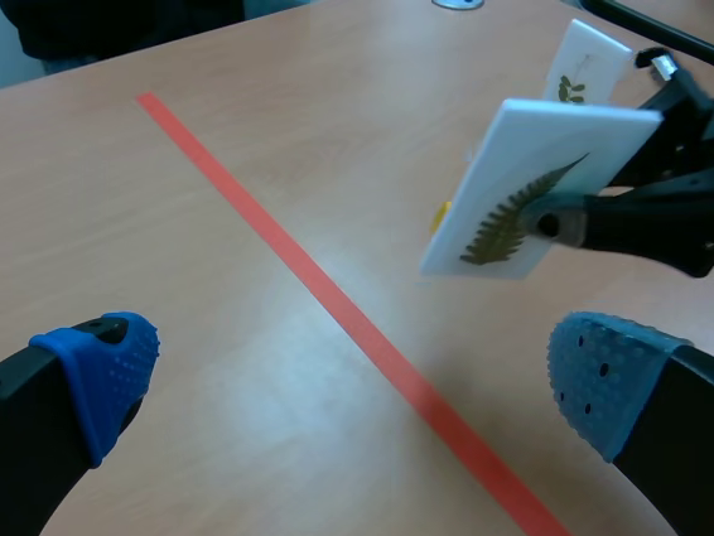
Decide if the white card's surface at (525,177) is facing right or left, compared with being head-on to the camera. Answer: right
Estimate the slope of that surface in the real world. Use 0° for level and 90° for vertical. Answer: 89 degrees
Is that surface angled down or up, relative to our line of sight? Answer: down
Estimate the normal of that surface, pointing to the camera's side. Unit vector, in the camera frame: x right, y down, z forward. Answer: x=0.11, y=0.79, z=-0.60
